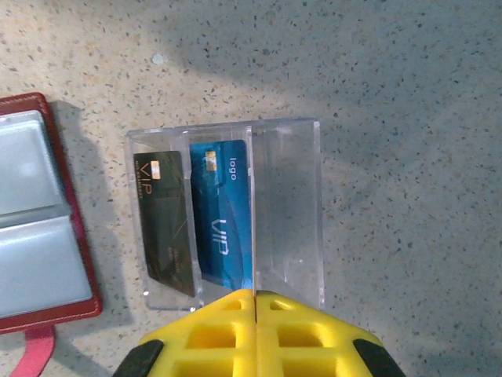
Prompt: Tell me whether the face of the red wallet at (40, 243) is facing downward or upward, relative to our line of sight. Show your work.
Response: Normal (right, down, forward): [0.06, 0.18, -0.98]
Result: downward

